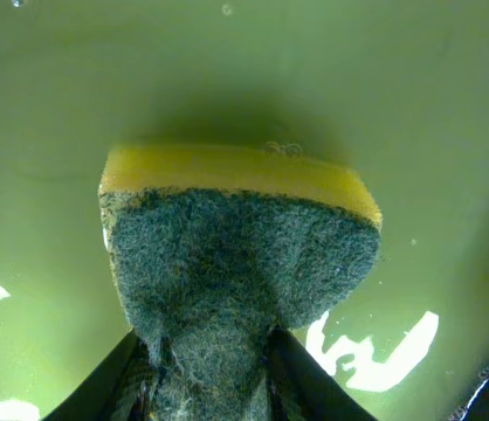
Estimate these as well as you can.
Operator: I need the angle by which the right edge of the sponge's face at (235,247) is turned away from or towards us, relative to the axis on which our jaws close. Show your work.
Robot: Normal (right, down, forward): (0.10, 0.41, -0.90)
Line between the fingertips: (1.00, 0.01, 0.09)
Result: 1° away from us
